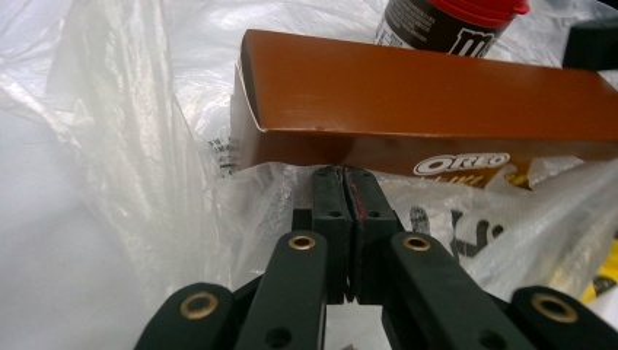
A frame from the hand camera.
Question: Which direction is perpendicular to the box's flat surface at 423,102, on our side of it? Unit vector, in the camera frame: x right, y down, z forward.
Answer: [0.25, -0.53, -0.81]

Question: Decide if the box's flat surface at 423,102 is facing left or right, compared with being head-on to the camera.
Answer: Right.

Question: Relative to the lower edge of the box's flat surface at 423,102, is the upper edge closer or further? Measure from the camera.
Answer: Further.

